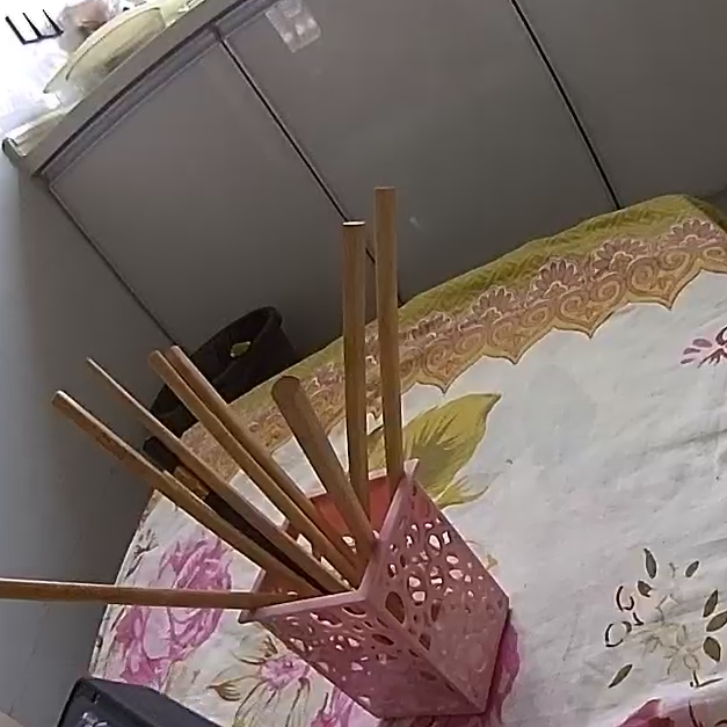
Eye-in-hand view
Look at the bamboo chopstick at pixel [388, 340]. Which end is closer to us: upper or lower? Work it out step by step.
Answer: Ends: upper [384, 186]; lower [396, 495]
Axis, lower to upper (right, down, forward): x=-0.07, y=-0.95, z=-0.30
Result: The upper end
